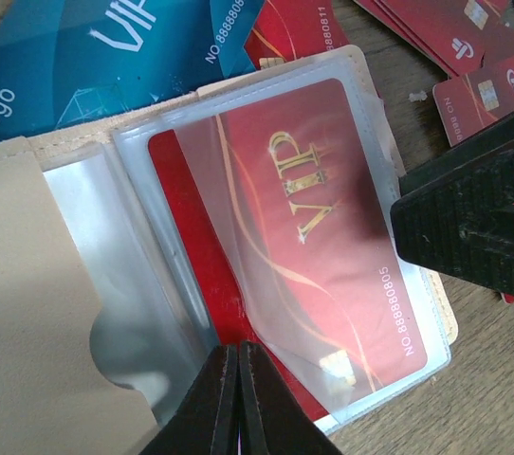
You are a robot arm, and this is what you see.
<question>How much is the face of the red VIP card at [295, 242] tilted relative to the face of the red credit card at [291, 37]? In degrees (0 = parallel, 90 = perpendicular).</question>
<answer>7°</answer>
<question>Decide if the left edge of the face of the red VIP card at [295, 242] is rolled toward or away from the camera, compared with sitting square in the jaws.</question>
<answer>toward</answer>
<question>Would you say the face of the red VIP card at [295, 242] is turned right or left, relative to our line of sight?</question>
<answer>right</answer>
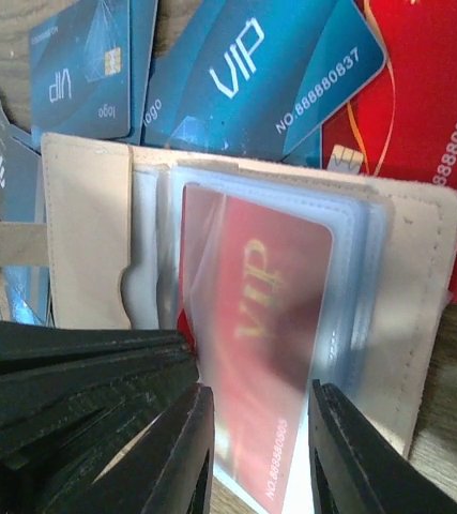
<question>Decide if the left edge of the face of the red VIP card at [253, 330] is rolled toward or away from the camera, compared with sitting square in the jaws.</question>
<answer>away</answer>
